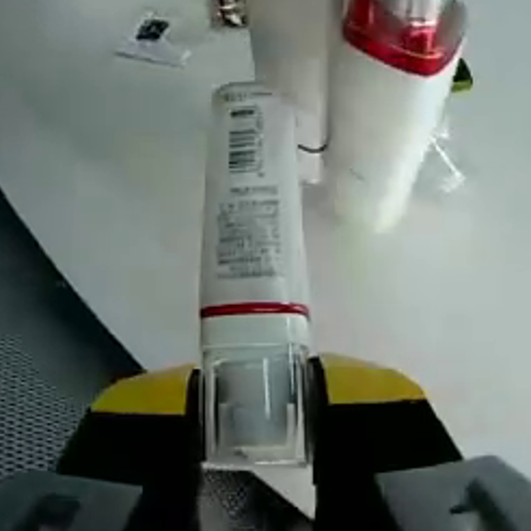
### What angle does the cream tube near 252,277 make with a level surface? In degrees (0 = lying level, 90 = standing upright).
2°

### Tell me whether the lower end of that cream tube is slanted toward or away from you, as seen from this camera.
toward me

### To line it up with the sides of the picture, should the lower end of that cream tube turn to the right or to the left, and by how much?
turn it 1° to the left

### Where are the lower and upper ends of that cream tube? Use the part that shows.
254,467 and 251,85

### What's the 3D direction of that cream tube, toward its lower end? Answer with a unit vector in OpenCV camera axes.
x=0.02, y=0.94, z=-0.33

